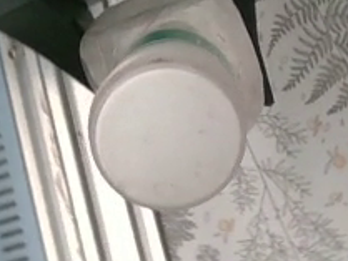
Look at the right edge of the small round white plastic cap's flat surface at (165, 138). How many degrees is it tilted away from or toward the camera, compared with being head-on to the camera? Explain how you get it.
Normal (right, down, forward): [-0.01, 0.21, -0.98]
Result: Toward the camera by 1 degree
